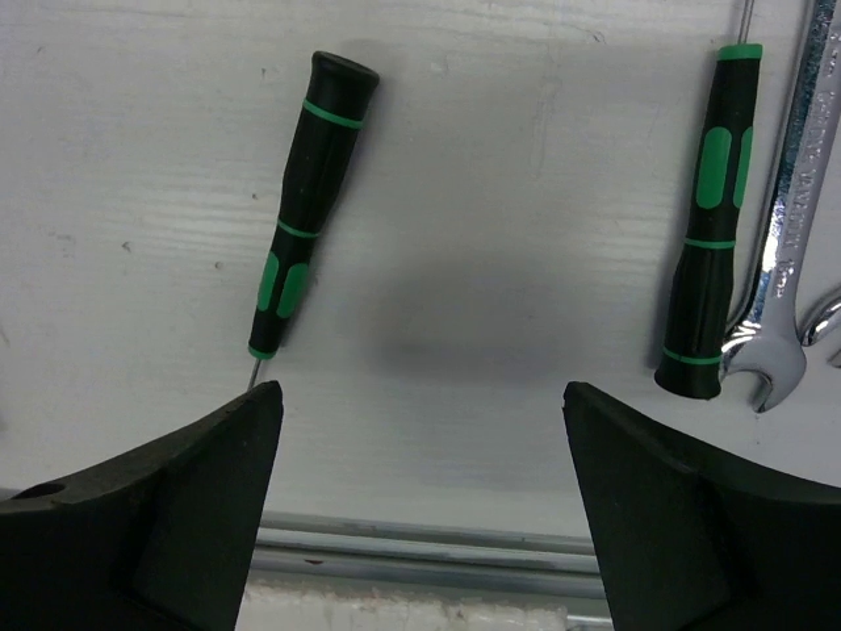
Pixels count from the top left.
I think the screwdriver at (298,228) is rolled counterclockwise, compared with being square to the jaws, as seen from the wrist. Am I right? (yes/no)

No.

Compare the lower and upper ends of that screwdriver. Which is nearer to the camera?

Upper.

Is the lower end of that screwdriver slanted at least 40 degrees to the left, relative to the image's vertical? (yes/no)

No.

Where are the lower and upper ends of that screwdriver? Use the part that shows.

(250,388) and (349,60)

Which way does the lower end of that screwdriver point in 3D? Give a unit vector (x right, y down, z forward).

(-0.37, 0.80, 0.47)

